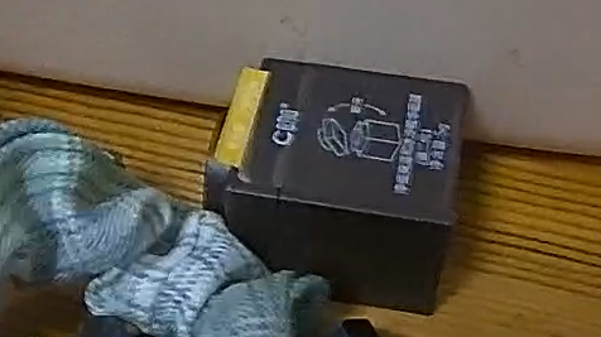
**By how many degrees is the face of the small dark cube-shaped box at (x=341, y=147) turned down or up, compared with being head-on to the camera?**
up by 37 degrees

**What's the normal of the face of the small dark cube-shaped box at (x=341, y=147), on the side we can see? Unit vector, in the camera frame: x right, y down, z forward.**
(-0.01, -0.59, -0.81)

